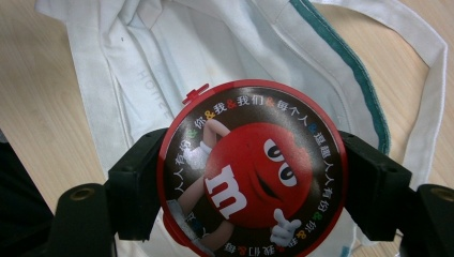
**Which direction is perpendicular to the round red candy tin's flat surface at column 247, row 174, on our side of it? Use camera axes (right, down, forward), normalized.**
[0.00, 0.02, -1.00]

